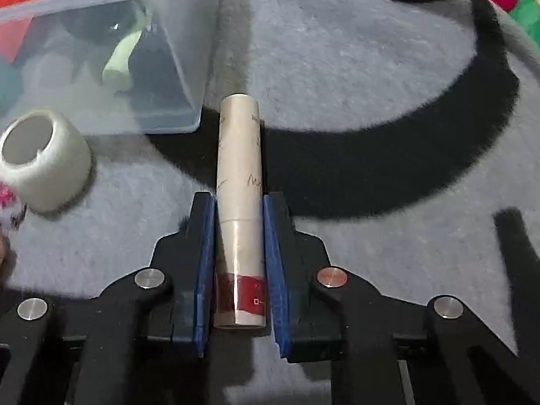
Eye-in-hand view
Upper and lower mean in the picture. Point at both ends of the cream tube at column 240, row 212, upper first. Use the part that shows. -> column 238, row 94 and column 242, row 329
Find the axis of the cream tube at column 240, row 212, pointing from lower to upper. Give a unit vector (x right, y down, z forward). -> (-0.06, -0.90, 0.44)
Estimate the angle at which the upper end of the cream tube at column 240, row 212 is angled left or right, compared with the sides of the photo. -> 1 degree left
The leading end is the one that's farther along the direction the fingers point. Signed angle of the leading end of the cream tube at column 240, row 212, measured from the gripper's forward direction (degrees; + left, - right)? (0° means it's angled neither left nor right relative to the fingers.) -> 1
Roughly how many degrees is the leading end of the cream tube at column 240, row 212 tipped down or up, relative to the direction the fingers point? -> 36 degrees up
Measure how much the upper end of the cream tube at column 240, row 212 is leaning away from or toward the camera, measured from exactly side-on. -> 27 degrees away from the camera
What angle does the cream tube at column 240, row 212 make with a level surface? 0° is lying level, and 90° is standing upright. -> 2 degrees
